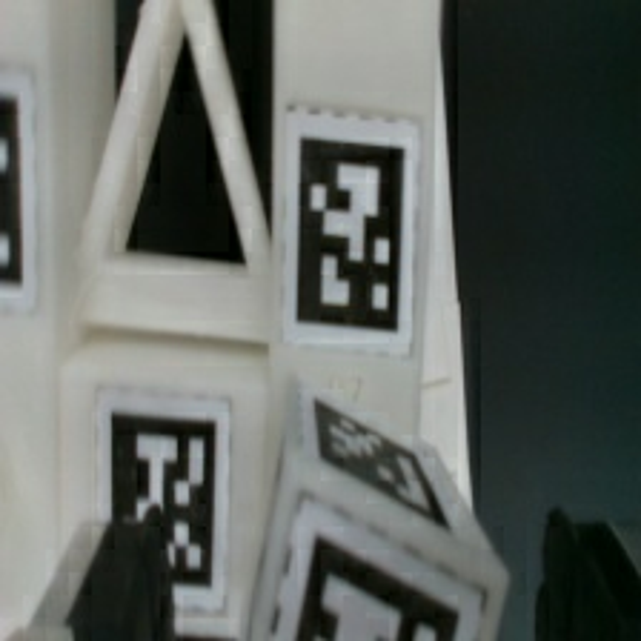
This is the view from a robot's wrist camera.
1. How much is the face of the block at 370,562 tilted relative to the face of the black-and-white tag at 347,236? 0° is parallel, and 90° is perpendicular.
2 deg.
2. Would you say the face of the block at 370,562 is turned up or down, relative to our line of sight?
Down.
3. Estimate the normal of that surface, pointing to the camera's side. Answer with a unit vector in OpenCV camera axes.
[0.07, 0.15, -0.99]
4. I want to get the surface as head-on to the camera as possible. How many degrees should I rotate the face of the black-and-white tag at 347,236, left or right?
Turn it left by 6 deg.
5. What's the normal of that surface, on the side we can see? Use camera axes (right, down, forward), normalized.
[0.04, 0.17, -0.98]
